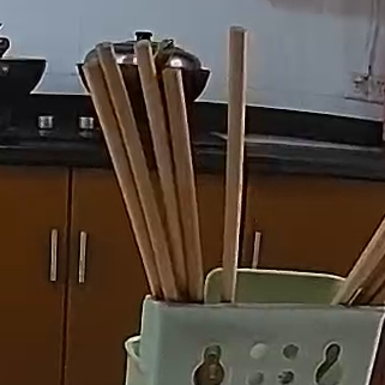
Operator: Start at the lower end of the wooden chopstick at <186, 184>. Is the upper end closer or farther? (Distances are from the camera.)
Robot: closer
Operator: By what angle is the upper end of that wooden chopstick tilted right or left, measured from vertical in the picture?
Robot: left by 6 degrees
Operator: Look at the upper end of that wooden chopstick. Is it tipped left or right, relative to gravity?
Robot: left
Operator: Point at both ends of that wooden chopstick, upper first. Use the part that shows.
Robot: <171, 66> and <197, 302>
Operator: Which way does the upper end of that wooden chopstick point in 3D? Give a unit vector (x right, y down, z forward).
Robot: [-0.08, -0.86, -0.51]
